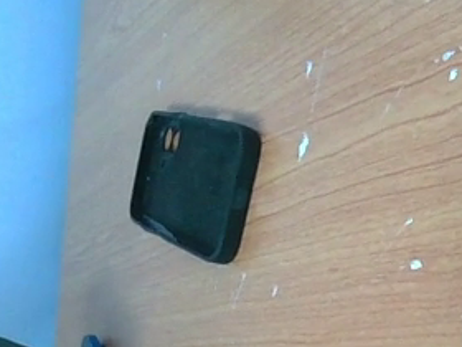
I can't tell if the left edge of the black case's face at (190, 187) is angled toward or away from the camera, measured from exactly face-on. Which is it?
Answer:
Away from the camera
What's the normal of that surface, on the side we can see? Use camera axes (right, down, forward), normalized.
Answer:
(-0.88, -0.23, -0.41)
